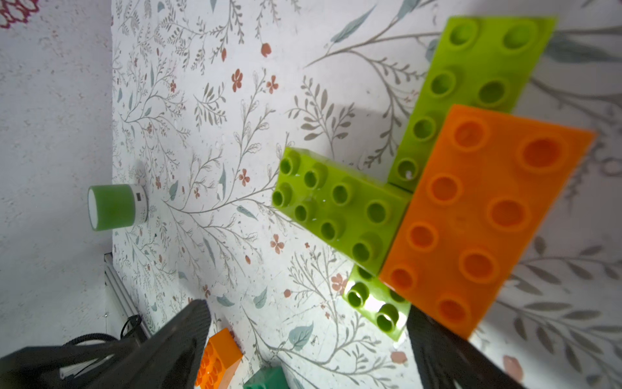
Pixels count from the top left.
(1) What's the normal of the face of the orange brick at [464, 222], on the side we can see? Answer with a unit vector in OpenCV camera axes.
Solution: (-0.57, 0.08, -0.82)
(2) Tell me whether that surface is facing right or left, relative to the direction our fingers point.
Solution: left
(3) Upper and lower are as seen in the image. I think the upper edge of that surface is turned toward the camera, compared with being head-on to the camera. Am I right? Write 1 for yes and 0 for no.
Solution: 1
